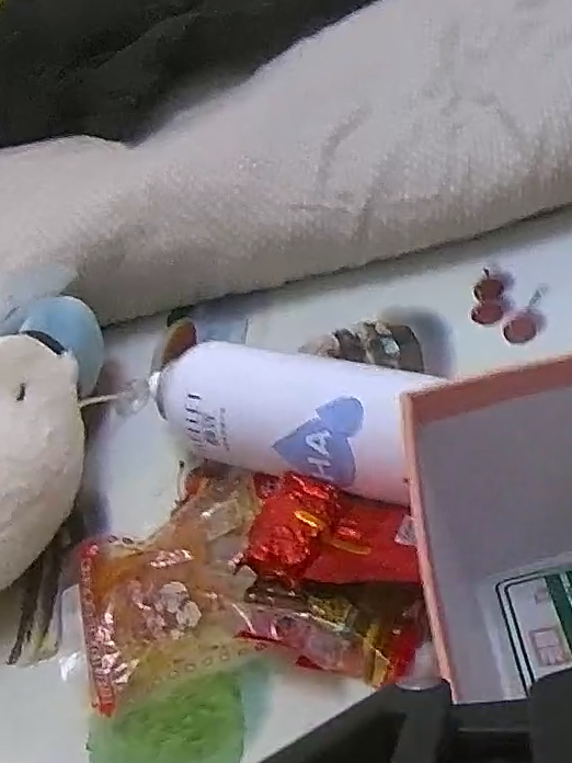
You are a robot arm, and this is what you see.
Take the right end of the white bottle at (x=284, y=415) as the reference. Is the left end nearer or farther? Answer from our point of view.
Farther.
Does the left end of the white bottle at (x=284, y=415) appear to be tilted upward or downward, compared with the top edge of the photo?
Up.
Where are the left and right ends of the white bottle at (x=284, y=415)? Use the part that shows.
(x=149, y=391) and (x=423, y=438)
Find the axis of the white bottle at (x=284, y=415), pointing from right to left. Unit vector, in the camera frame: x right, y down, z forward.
(-0.82, -0.12, 0.57)
